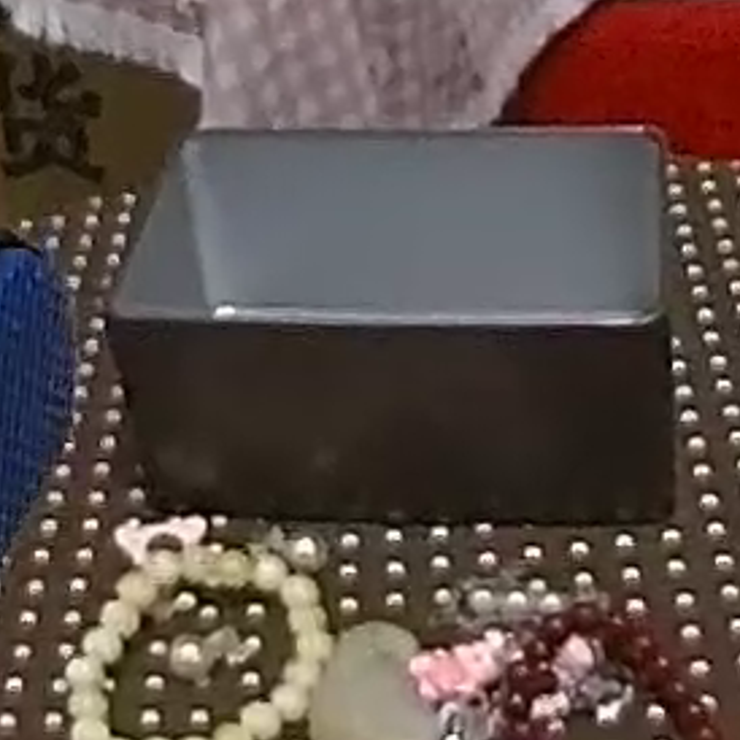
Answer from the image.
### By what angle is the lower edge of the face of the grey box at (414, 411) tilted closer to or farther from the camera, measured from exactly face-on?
40 deg farther from the camera.

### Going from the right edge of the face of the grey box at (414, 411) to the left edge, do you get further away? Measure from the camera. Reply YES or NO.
YES

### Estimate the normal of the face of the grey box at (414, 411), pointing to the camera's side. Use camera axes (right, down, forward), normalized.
x=-0.13, y=0.62, z=-0.78

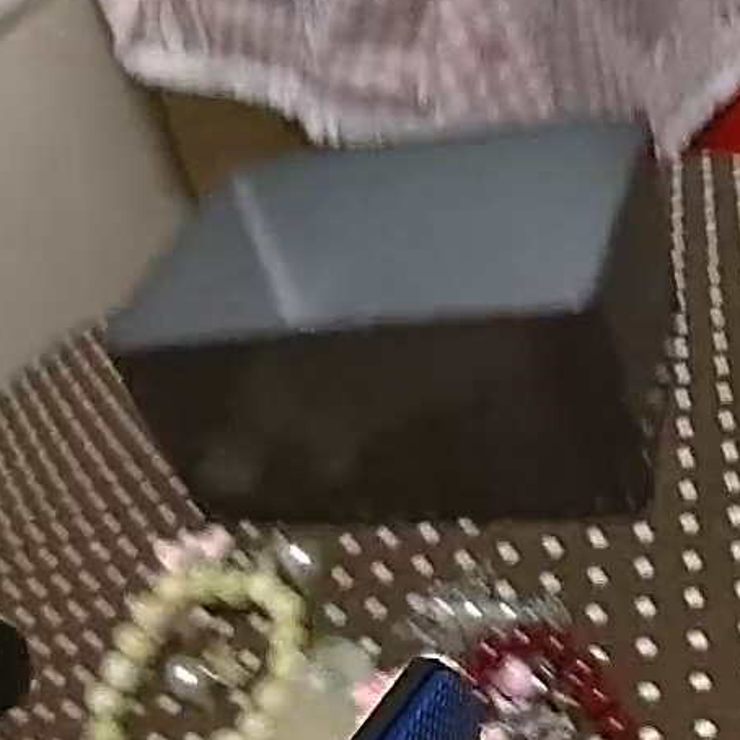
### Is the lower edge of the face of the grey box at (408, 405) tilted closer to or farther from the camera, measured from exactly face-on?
Farther from the camera.

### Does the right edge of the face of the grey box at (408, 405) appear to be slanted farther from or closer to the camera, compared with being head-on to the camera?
Closer to the camera.

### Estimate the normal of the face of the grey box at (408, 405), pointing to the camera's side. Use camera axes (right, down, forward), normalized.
x=-0.30, y=0.65, z=-0.70

